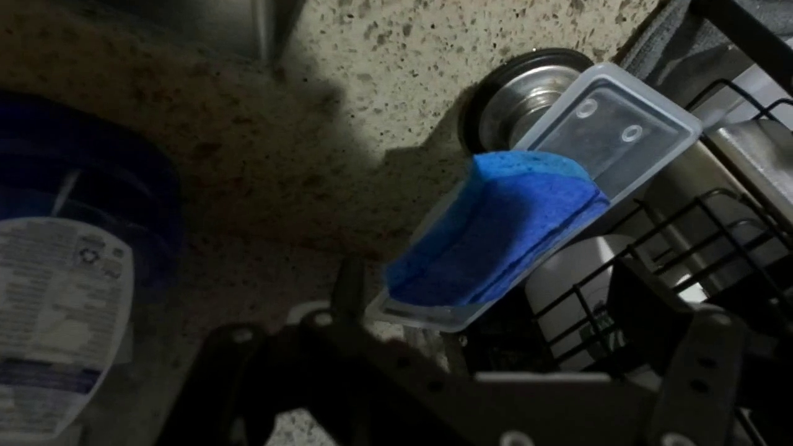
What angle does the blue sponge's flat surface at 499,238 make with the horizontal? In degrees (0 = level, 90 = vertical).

3 deg

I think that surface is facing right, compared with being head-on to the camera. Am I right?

yes

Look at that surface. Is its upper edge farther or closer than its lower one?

closer

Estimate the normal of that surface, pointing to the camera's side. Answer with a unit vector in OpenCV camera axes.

x=0.24, y=0.77, z=-0.60

